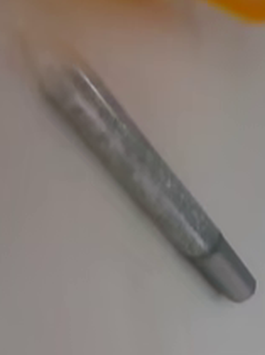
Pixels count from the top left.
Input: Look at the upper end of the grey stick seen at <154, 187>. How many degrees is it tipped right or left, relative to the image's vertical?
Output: 39° left
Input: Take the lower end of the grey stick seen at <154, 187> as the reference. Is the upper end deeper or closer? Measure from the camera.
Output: closer
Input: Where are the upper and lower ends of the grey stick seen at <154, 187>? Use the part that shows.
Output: <54, 65> and <247, 299>
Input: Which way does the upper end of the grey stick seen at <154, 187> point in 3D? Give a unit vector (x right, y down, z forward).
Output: [-0.49, -0.63, -0.61]
